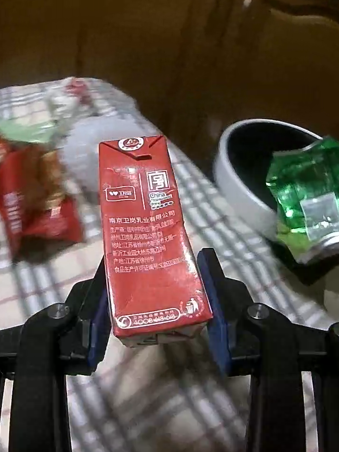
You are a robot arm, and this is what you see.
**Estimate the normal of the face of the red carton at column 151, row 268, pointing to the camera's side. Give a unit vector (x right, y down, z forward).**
(0.01, -0.54, -0.84)

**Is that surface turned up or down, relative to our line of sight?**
Up

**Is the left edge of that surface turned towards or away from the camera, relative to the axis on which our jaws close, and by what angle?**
2° away

